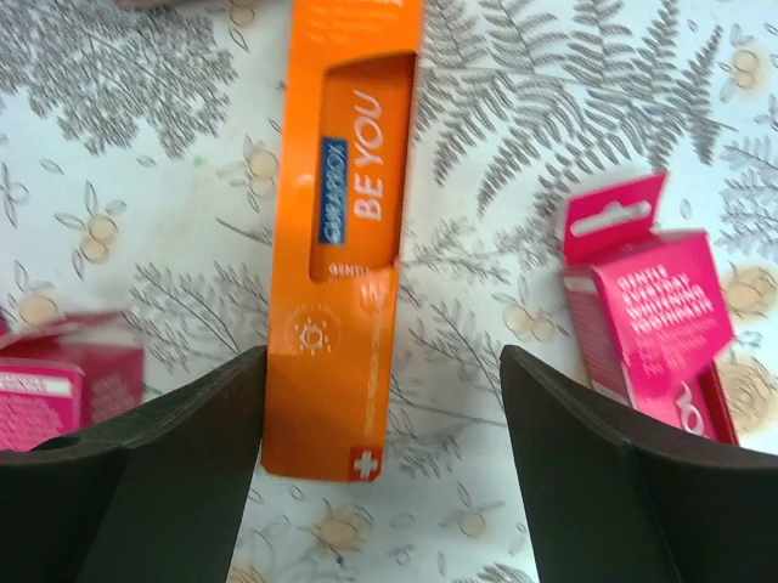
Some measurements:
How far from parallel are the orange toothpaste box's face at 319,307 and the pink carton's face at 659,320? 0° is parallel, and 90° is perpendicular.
3°

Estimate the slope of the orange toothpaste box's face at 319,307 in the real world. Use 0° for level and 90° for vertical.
1°

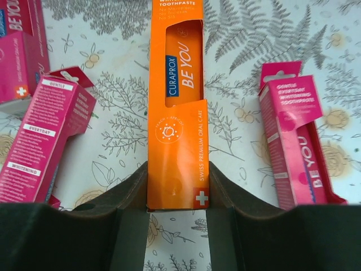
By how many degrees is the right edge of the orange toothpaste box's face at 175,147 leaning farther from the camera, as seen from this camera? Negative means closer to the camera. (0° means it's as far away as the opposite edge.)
-4

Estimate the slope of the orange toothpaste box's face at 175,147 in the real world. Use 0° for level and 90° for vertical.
3°

